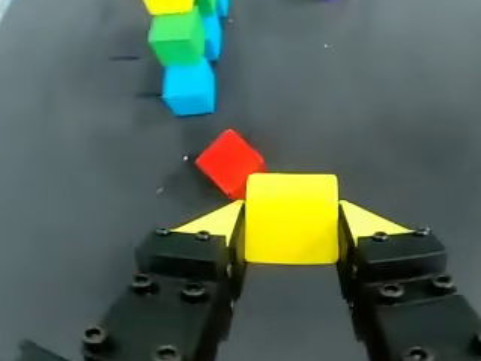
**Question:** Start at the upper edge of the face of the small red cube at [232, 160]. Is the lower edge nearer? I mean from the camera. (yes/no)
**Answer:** Yes.

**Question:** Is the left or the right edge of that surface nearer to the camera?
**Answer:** Right.

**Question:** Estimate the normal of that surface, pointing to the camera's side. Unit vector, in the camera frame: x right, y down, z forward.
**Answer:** x=-0.14, y=-0.21, z=-0.97

